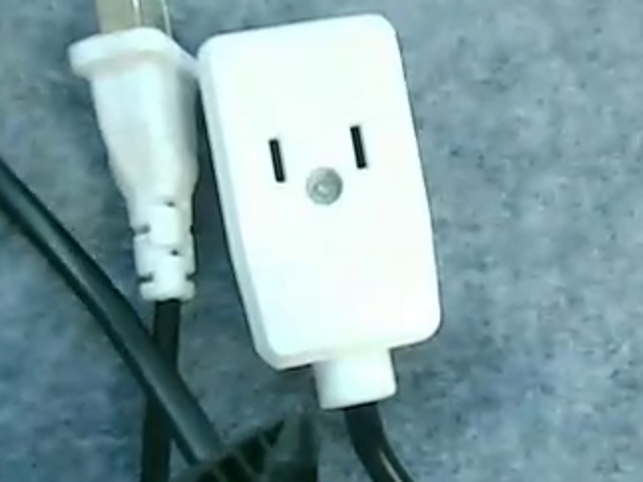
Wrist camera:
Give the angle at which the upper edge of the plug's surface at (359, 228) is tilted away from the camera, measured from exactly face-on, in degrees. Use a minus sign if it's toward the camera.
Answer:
3
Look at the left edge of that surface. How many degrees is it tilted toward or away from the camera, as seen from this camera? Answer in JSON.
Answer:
{"direction": "toward", "degrees": 5}
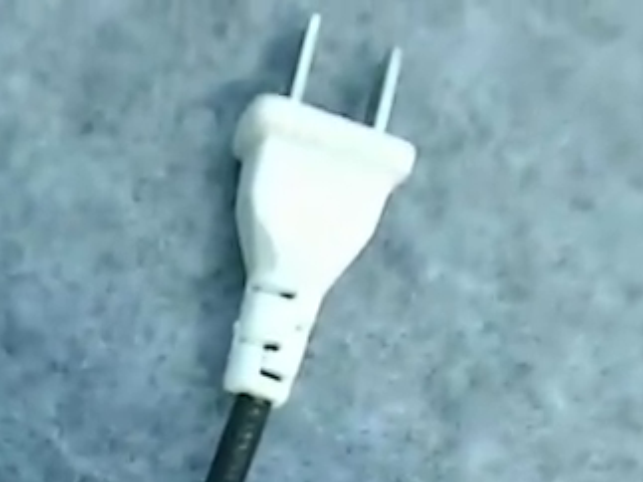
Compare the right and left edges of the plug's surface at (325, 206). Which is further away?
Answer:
Right
